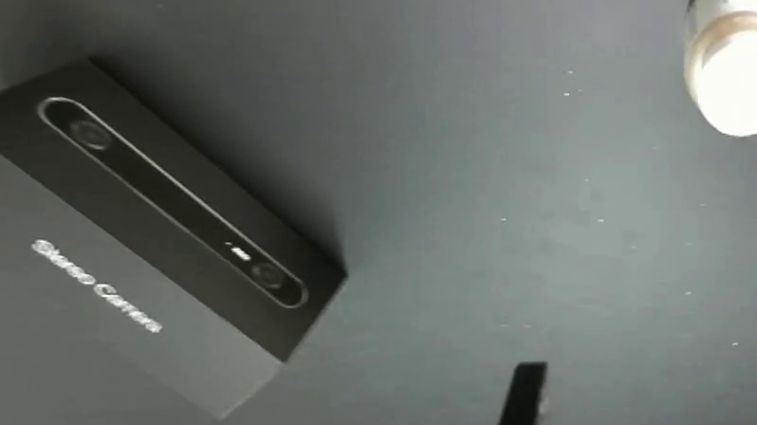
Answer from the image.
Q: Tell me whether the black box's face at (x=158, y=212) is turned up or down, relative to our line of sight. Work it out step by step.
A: Normal (right, down, forward): [0.60, -0.57, -0.56]
Result: Up
